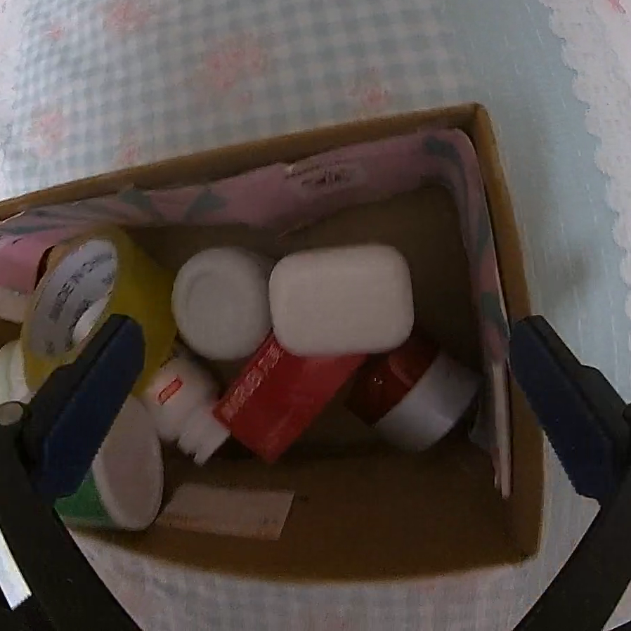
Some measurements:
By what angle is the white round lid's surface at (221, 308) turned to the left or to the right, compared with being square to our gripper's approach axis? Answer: to the left by 13°
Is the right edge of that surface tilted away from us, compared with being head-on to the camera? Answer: no
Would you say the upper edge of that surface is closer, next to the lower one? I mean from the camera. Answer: yes
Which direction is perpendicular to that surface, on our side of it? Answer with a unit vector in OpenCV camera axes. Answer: [-0.22, 0.17, -0.96]
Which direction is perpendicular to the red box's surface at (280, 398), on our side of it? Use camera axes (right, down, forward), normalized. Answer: [-0.28, 0.16, -0.95]
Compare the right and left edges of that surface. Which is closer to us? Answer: the right edge
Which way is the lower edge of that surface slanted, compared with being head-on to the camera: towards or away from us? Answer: away from us
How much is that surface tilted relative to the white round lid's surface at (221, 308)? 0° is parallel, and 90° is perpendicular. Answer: 3°
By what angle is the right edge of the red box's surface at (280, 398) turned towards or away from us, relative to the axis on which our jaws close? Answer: towards us by 15°
